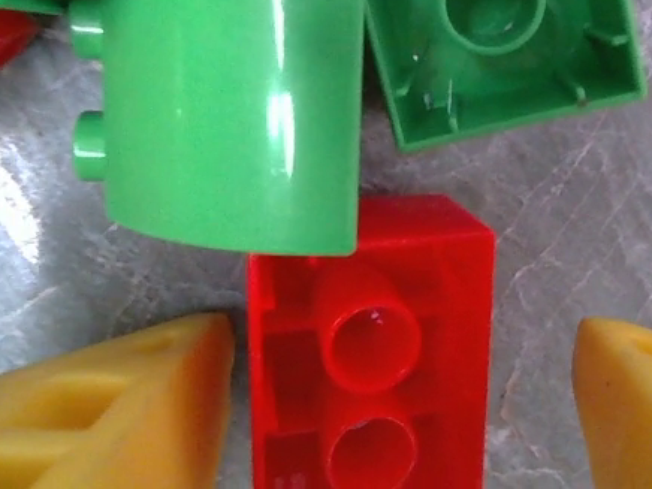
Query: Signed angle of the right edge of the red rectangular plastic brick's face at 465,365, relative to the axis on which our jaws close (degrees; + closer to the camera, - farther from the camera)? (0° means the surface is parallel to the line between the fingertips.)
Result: -8
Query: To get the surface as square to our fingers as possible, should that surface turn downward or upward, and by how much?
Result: turn it 20° down
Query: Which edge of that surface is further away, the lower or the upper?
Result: lower
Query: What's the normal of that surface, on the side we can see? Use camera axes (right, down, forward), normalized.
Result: x=0.01, y=0.30, z=-0.95
